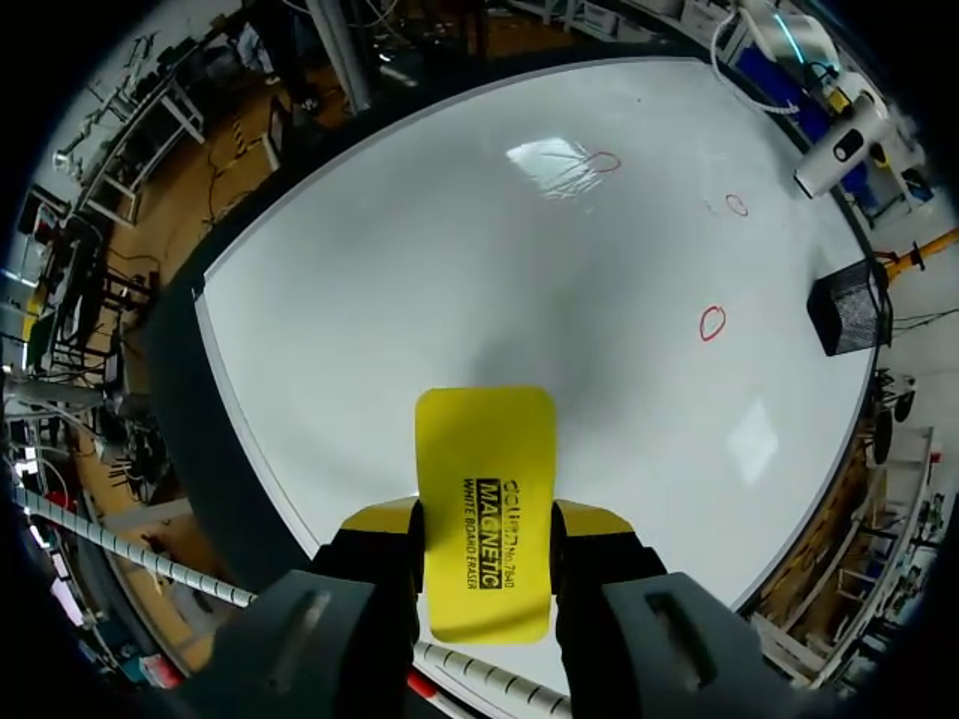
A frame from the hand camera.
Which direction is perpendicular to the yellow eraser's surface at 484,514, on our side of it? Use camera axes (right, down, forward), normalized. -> [-0.03, -0.14, -0.99]
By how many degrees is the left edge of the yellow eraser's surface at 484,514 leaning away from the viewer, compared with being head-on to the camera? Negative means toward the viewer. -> 1
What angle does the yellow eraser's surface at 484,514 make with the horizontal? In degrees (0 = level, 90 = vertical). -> 1°
